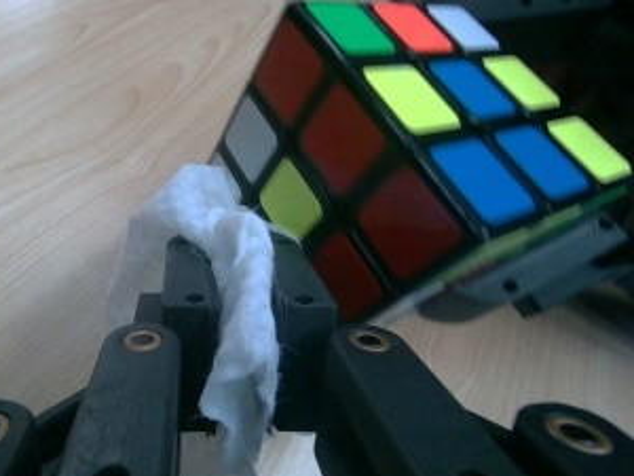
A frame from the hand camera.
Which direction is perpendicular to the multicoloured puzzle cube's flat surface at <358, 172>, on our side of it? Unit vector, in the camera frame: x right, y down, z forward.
[-0.73, 0.24, -0.64]
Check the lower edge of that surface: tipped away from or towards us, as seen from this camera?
away from us
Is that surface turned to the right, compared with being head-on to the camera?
no
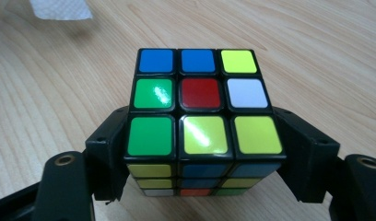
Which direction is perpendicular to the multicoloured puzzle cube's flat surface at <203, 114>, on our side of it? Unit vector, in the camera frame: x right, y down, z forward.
[0.04, -0.54, -0.84]
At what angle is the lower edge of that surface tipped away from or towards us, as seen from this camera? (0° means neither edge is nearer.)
31 deg towards us
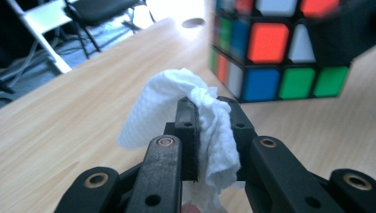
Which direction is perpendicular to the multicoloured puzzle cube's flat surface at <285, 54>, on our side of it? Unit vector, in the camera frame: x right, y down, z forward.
[0.12, 0.48, -0.87]
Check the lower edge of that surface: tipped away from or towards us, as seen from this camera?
away from us
